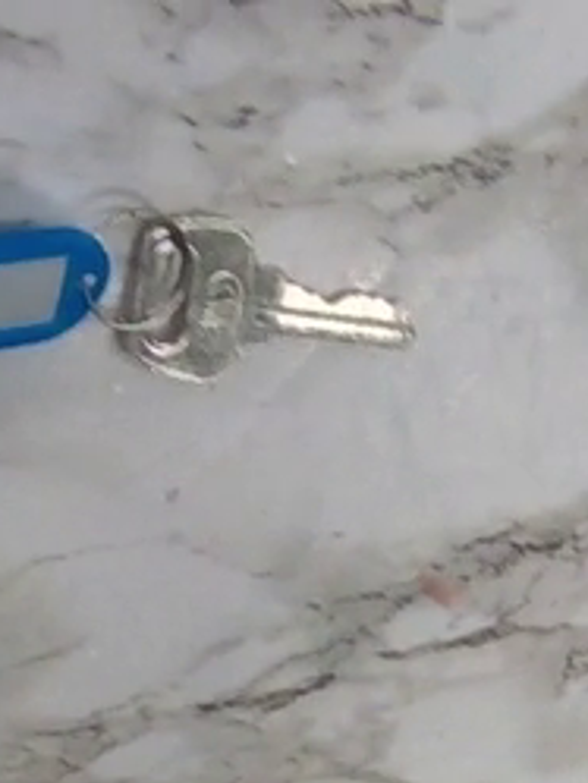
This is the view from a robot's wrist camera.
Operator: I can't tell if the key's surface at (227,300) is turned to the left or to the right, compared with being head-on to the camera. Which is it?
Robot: To the right
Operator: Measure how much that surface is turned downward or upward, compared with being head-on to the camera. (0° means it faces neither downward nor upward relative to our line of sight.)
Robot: 18 degrees downward
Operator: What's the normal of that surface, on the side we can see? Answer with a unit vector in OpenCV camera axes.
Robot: x=0.42, y=0.35, z=-0.84
